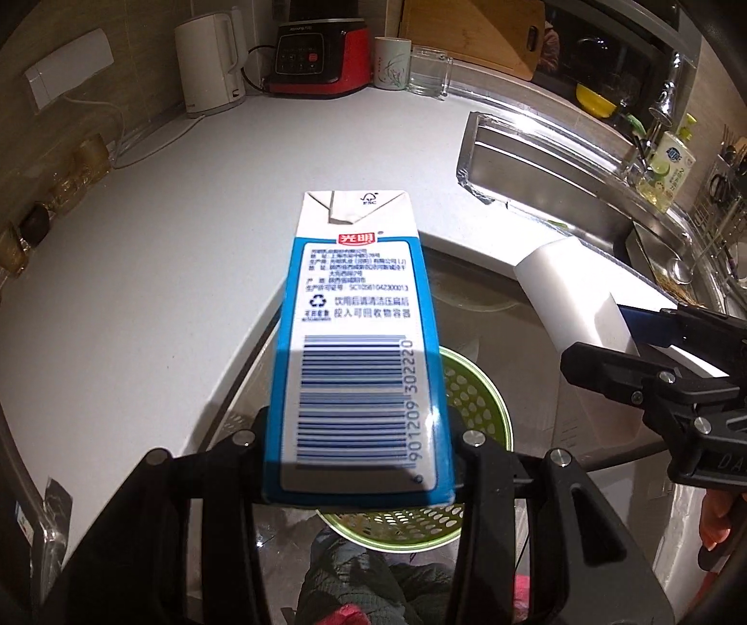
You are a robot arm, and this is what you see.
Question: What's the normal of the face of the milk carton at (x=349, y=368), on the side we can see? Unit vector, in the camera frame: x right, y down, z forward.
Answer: (0.03, -0.56, -0.83)

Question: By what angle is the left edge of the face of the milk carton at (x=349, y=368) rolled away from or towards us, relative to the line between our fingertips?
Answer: away by 2°

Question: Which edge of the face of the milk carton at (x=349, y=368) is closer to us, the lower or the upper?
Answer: lower

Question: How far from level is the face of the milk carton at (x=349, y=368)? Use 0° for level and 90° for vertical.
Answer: 3°

